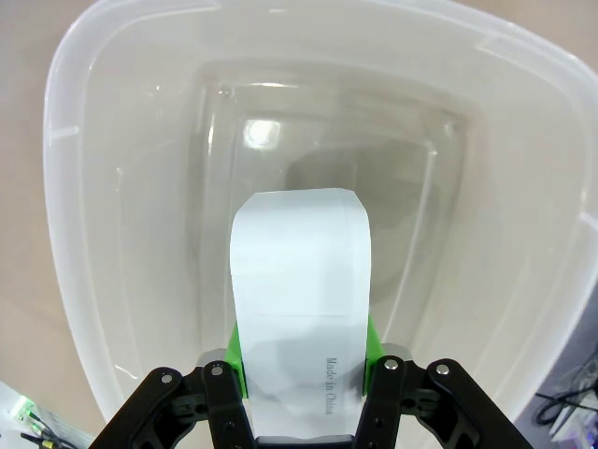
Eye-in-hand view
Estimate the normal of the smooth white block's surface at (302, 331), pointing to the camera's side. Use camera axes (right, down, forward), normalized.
x=-0.02, y=0.23, z=-0.97
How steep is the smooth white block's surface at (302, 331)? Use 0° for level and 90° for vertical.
10°.
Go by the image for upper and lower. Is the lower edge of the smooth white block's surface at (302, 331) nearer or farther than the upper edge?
Farther.
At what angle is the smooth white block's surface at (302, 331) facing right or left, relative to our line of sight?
1° left.
